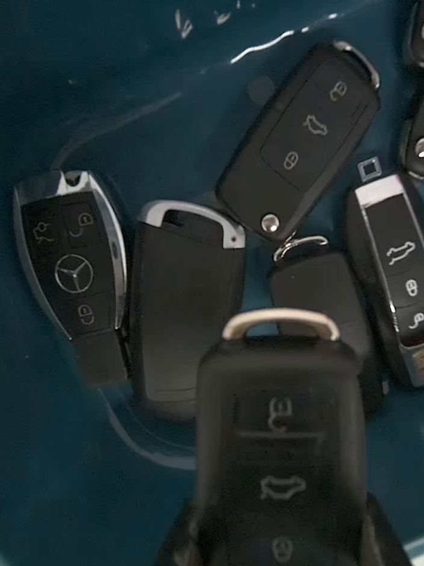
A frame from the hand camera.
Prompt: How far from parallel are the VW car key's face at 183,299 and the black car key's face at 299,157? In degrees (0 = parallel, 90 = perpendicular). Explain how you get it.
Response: Normal (right, down, forward): x=-0.07, y=0.06, z=-1.00
Other normal: x=-0.07, y=0.14, z=-0.99
Result: 5°

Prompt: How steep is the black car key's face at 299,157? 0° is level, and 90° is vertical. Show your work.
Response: Normal (right, down, forward): x=-0.07, y=0.14, z=-0.99
Up: x=-0.07, y=0.20, z=-0.98
Result: 3°

